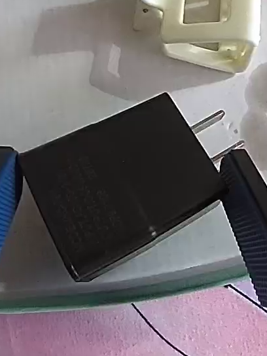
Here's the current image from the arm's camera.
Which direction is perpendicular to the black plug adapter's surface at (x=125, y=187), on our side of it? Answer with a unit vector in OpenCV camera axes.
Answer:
x=-0.06, y=-0.21, z=-0.98
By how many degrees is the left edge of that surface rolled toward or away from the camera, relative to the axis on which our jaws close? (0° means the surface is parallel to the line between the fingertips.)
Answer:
away by 6 deg
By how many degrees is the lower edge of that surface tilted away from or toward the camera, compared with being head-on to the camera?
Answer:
toward by 11 deg
